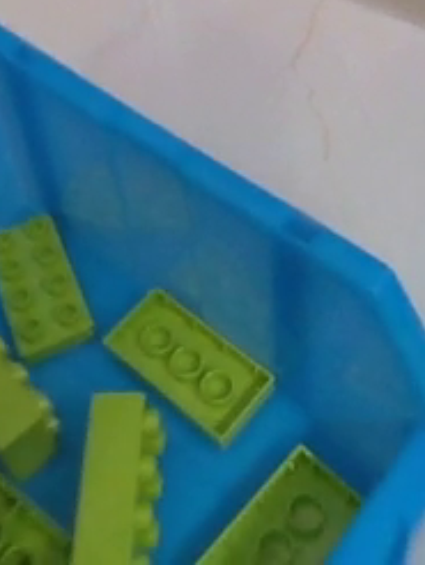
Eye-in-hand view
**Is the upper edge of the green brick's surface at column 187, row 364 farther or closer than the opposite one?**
Farther

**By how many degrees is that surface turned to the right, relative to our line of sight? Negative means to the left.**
-8

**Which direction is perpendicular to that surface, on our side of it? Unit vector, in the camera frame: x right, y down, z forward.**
x=-0.10, y=-0.52, z=-0.85

